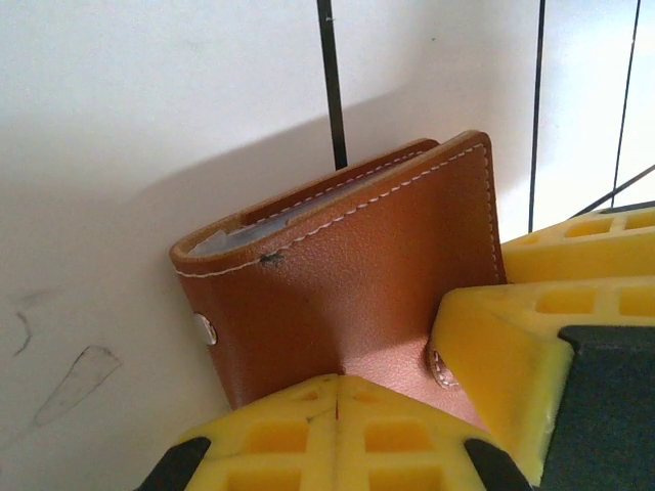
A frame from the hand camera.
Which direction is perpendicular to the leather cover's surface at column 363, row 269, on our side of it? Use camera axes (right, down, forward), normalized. (0.54, 0.25, -0.80)
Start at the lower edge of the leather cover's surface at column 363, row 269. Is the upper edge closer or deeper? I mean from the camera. closer
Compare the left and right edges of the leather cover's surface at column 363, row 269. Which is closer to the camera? the left edge
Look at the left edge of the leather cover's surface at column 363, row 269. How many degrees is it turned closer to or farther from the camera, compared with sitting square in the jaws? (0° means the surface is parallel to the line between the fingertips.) 33 deg closer to the camera
